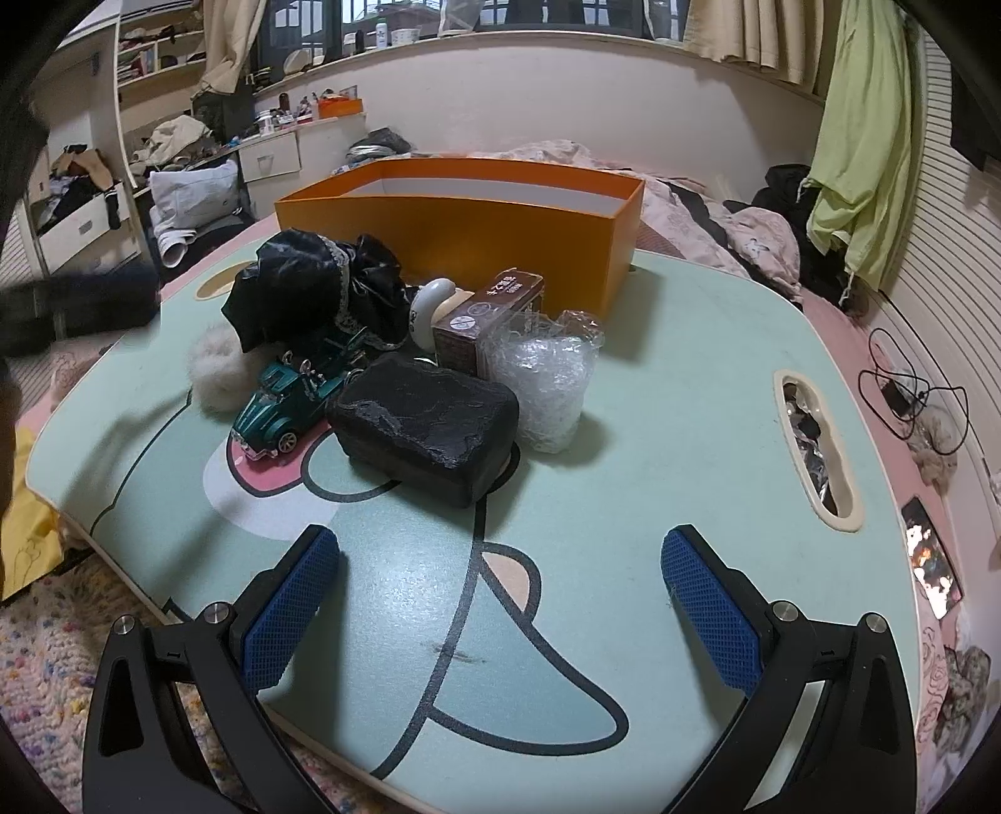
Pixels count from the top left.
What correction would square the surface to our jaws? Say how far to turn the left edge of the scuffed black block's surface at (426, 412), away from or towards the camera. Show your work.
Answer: Normal (right, down, forward): (0.00, -0.69, -0.73)
Line between the fingertips: (1.00, 0.00, 0.01)
Result: Turn it 1° towards the camera.
